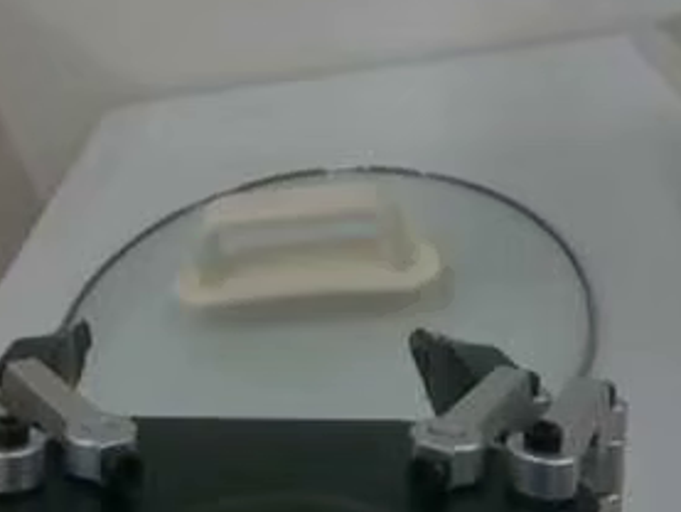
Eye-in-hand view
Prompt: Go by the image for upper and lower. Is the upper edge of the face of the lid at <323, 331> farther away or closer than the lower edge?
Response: farther away

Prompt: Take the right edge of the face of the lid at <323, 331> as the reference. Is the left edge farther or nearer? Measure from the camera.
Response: farther

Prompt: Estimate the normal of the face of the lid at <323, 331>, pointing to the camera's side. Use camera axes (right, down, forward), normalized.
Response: (-0.14, -0.79, -0.59)

